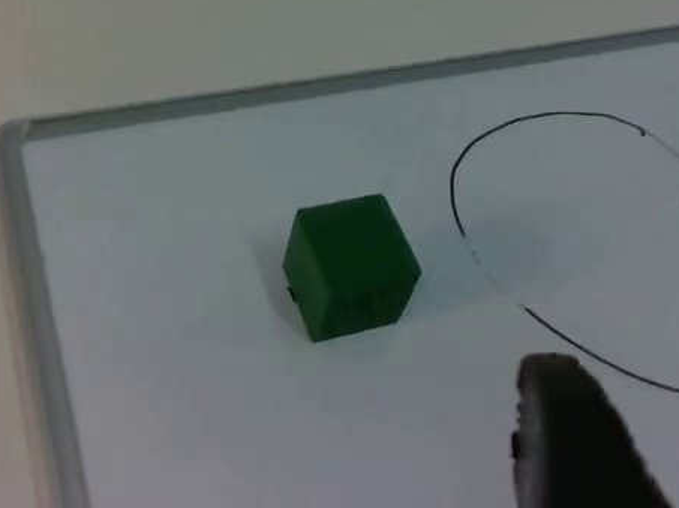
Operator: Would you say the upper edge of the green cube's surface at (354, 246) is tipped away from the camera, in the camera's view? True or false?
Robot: True.
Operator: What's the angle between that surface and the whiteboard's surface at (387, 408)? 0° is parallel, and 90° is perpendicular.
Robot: 3°.
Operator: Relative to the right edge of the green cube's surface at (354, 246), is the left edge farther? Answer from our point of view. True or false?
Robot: False.
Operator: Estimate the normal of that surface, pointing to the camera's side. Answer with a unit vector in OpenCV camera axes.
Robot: [0.19, -0.54, -0.82]
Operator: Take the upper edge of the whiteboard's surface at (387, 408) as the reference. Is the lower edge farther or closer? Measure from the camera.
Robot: Closer.
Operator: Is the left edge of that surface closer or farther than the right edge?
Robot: Closer.
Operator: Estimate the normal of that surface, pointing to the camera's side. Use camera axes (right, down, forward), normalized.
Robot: [0.19, -0.57, -0.80]
